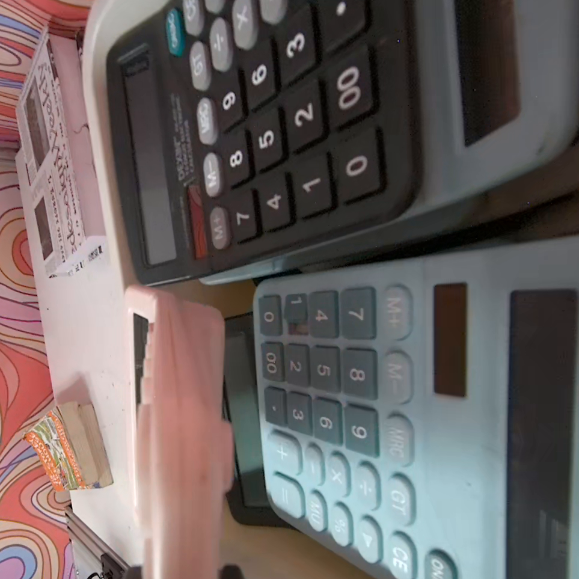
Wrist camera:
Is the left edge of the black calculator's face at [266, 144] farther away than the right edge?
yes

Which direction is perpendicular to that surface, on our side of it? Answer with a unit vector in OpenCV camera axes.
x=-0.61, y=0.05, z=-0.79

